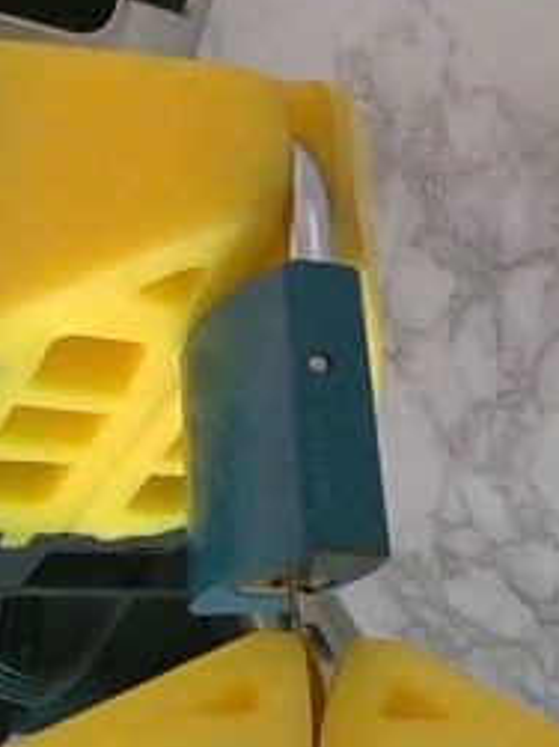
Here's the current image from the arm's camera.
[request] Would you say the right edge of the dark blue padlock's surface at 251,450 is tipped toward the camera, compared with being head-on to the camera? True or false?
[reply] True
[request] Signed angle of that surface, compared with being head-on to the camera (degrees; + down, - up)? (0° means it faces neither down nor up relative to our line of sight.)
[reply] -6
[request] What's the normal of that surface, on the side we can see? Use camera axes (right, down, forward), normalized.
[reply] [-0.85, -0.09, -0.51]
